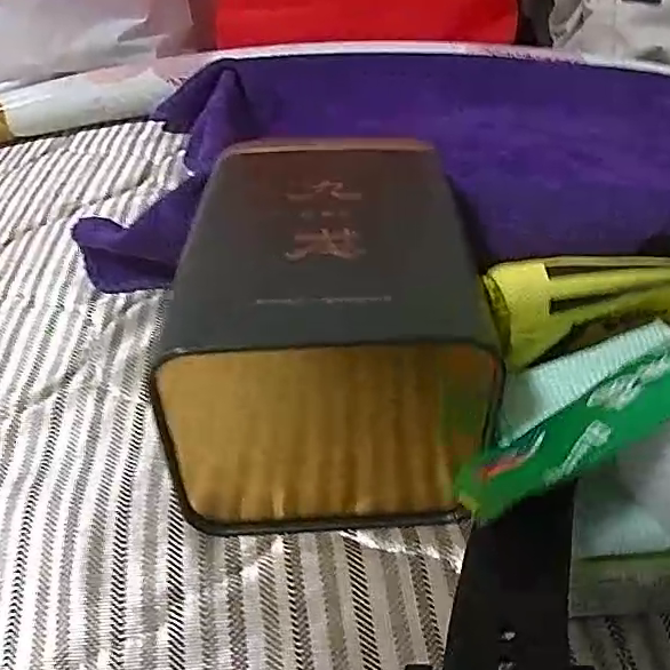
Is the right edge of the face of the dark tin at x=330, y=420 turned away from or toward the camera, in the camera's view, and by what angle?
away by 5 deg

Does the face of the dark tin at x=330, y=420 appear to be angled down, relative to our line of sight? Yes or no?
yes

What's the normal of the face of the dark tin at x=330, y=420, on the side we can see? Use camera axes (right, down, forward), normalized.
(0.05, 0.60, -0.80)

